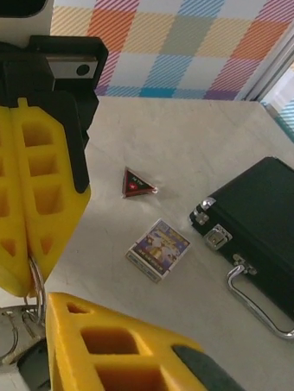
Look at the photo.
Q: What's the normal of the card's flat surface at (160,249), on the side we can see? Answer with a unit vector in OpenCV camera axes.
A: x=0.37, y=-0.58, z=-0.72
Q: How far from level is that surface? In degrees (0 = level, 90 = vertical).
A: 1°
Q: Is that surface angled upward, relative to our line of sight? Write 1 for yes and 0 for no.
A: 1
